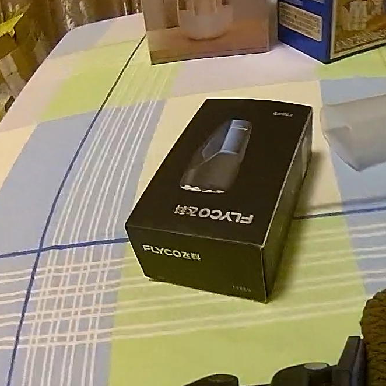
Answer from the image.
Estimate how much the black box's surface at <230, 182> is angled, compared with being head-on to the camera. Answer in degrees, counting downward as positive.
-48

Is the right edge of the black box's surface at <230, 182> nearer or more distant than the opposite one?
Nearer

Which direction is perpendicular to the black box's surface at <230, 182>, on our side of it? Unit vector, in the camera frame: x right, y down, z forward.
x=-0.19, y=-0.72, z=-0.67

